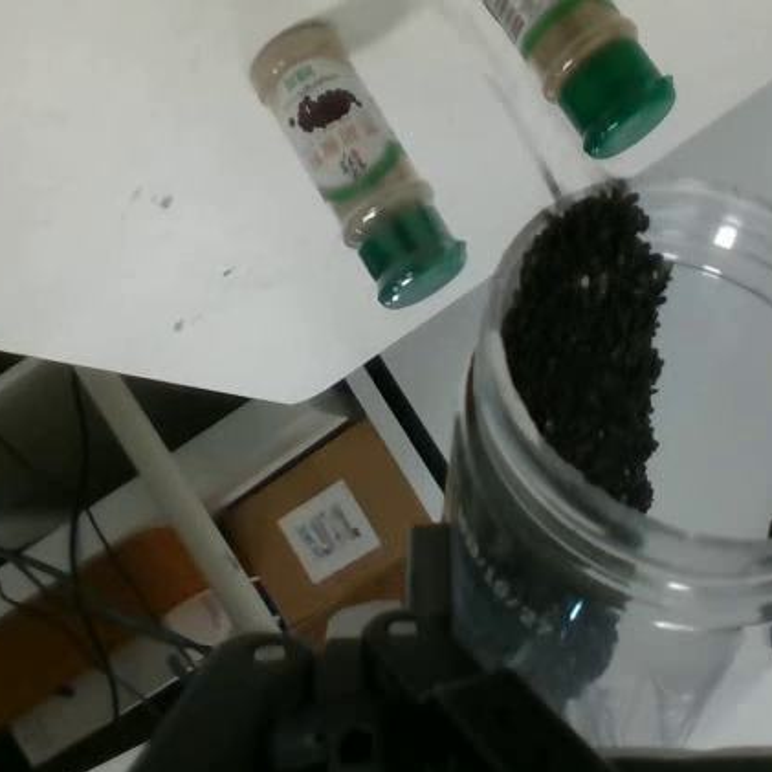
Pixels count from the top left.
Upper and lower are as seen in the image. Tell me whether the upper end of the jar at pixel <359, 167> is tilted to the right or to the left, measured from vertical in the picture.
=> left
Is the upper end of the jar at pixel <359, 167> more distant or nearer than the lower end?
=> more distant
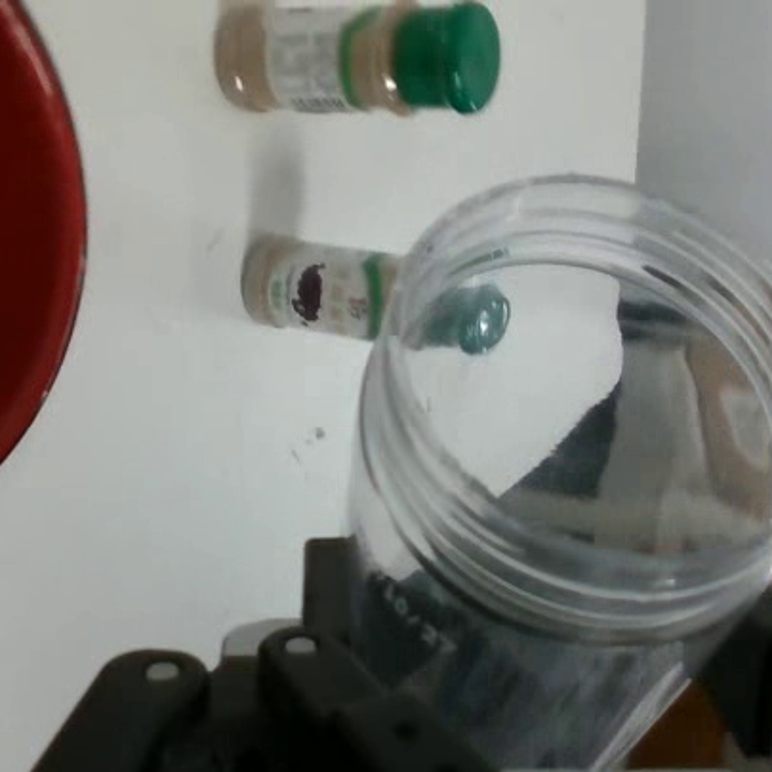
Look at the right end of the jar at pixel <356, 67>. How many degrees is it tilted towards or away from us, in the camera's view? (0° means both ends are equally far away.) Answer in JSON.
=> {"direction": "towards", "degrees": 33}
